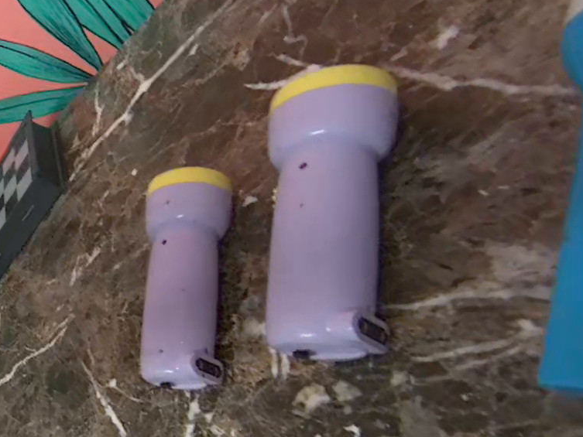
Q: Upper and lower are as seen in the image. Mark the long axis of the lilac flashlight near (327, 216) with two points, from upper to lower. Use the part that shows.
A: (340, 65) and (315, 359)
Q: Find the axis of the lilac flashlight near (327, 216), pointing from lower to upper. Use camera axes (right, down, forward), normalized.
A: x=0.04, y=-0.92, z=0.38
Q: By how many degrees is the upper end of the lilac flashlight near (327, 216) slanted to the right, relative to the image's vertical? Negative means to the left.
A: 5
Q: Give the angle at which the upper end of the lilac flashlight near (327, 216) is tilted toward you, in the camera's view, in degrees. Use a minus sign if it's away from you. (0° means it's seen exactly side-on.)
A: -24
